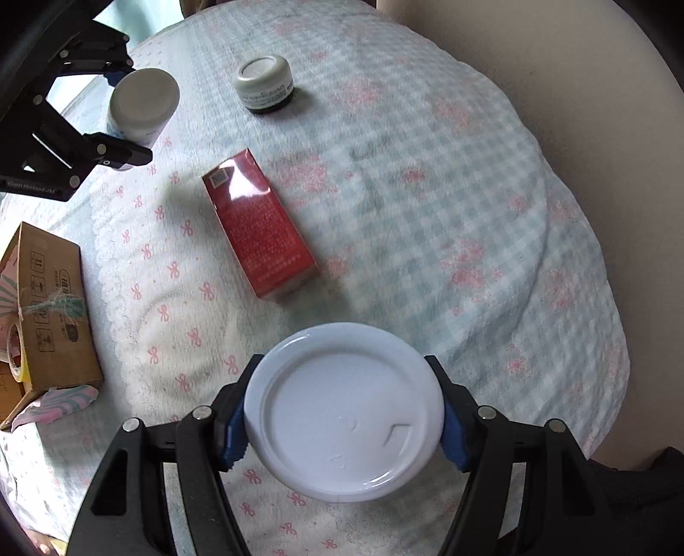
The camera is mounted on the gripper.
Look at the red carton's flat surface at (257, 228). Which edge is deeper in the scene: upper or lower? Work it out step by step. Normal (right, down, forward): (-0.01, -0.14, -0.99)
Result: the upper edge
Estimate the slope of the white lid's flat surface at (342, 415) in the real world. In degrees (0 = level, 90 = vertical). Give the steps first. Normal (right, down, forward): (-0.03, -0.23, -0.97)
Up: (-0.01, -0.17, -0.99)
Result: 4°
